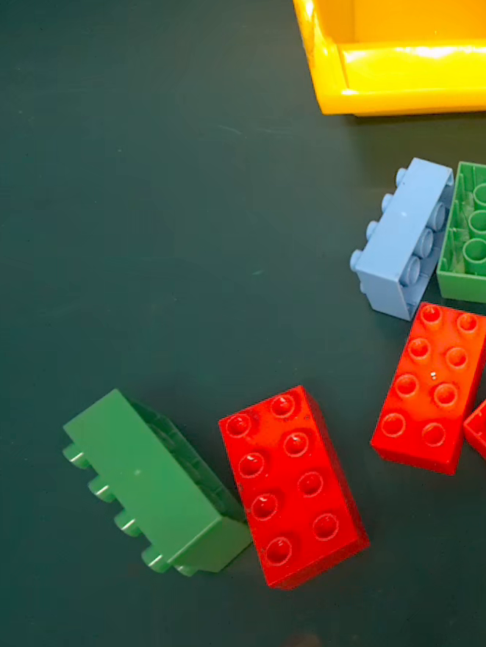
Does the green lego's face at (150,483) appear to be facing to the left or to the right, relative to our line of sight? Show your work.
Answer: Normal (right, down, forward): [-0.39, -0.48, -0.79]
Result: To the left.
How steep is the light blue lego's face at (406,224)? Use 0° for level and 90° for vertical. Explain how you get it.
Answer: Normal (right, down, forward): [-0.40, -0.44, -0.80]
Up: [-0.39, -0.46, -0.79]
Result: 2°.
